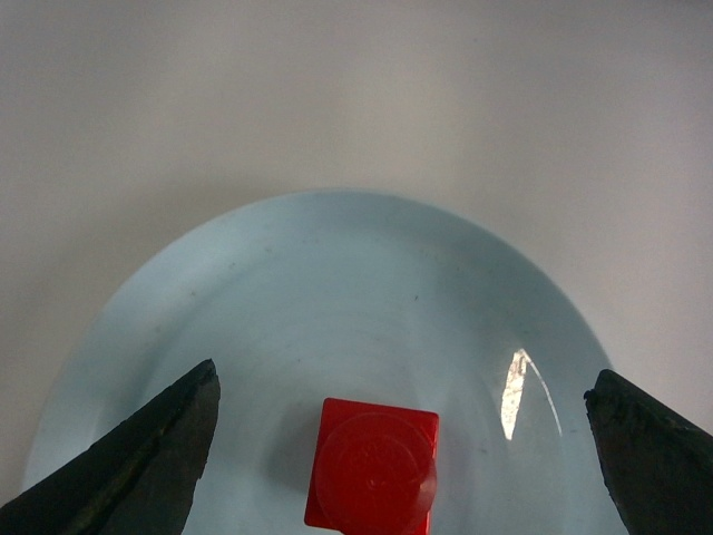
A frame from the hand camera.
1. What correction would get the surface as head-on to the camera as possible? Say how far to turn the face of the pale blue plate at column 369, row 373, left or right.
0°
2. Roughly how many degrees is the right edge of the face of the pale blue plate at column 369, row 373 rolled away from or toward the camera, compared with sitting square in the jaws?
0°
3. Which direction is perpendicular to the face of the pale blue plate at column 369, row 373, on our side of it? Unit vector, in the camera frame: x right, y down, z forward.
(-0.03, -0.32, -0.95)
